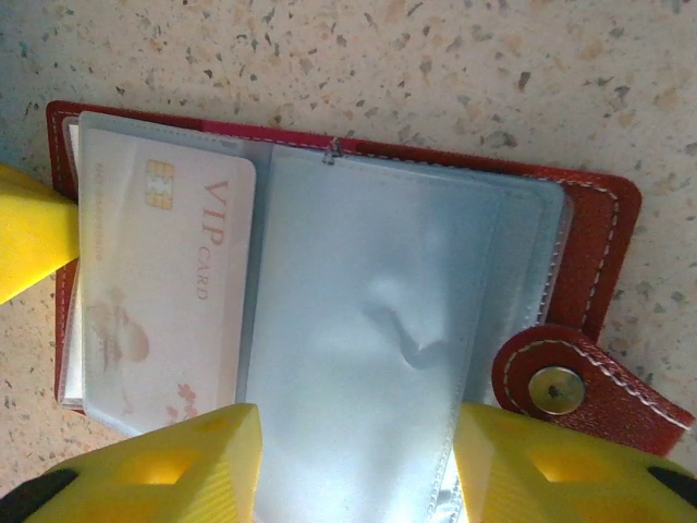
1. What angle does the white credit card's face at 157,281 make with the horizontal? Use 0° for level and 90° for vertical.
2°
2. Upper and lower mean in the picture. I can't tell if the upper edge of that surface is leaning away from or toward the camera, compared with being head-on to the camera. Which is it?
toward the camera
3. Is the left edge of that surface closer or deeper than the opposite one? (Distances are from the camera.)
deeper
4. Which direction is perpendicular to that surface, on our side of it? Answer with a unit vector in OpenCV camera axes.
(-0.38, 0.19, -0.90)
